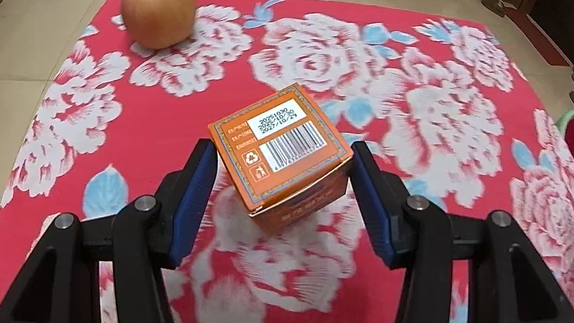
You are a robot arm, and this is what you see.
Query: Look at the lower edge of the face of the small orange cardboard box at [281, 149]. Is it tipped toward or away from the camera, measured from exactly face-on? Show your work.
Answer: Normal (right, down, forward): (-0.06, -0.39, -0.92)
Result: toward
